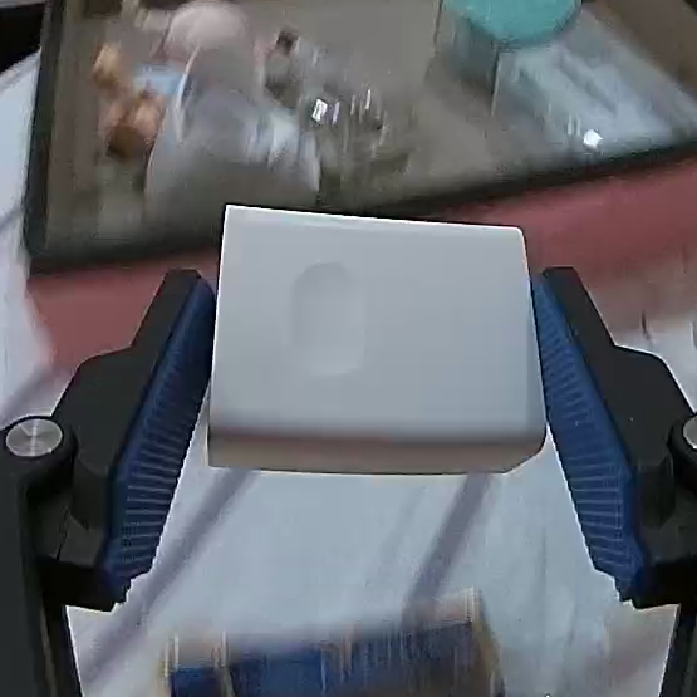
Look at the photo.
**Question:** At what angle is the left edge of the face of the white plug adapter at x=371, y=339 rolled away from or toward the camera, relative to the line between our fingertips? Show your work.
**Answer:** Normal (right, down, forward): (0.10, -0.34, -0.94)
Line between the fingertips: (1.00, 0.00, 0.00)
Result: Toward the camera by 6 degrees.

